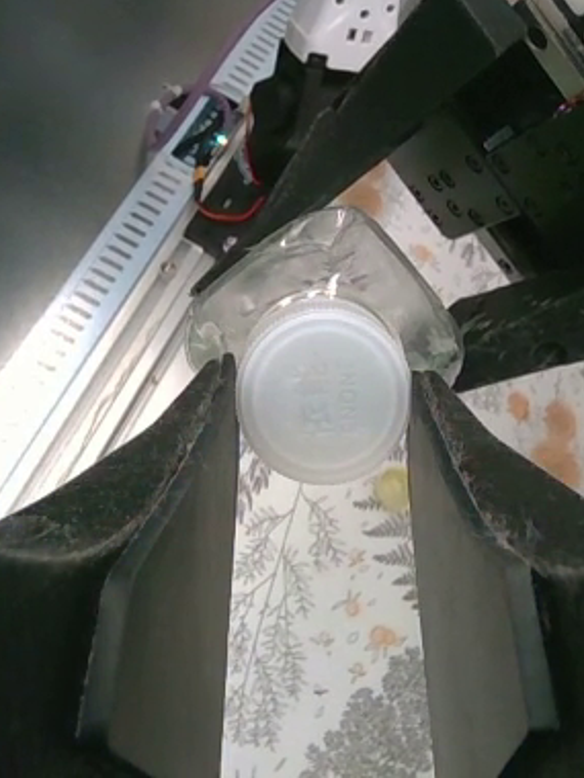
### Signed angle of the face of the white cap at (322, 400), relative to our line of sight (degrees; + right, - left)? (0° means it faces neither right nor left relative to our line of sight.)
3

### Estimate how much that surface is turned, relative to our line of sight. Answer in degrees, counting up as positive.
-11

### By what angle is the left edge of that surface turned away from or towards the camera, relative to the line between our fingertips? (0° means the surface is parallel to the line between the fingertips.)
towards by 4°

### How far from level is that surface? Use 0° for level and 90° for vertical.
34°

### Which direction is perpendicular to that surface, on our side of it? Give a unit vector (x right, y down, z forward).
[0.01, 0.18, -0.98]

